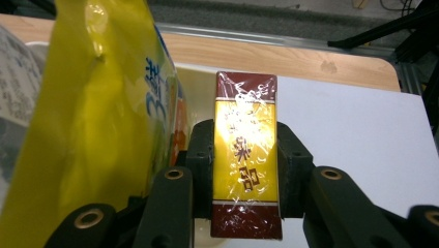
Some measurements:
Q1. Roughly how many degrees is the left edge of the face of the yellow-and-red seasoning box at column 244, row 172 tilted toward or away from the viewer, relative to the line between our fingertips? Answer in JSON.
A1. {"direction": "away", "degrees": 1}

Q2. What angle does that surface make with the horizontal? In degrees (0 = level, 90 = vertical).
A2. 10 degrees.

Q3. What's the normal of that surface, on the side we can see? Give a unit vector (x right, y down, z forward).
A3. [0.00, -0.24, -0.97]

